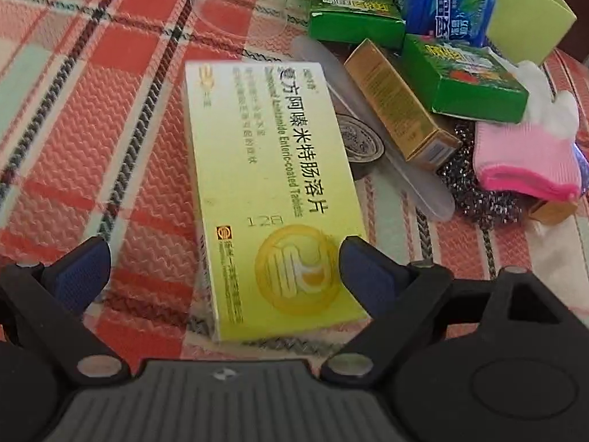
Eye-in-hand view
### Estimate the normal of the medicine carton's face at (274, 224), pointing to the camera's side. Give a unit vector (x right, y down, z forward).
x=0.22, y=-0.20, z=-0.95

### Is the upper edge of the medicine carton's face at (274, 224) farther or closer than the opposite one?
Farther.

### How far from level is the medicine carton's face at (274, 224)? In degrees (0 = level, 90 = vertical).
17 deg.

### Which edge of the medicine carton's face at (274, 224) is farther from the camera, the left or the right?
The right edge.

